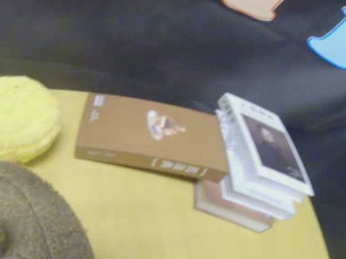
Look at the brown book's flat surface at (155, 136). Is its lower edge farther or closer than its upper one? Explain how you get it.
Normal (right, down, forward): (0.32, -0.71, -0.63)
Result: Closer
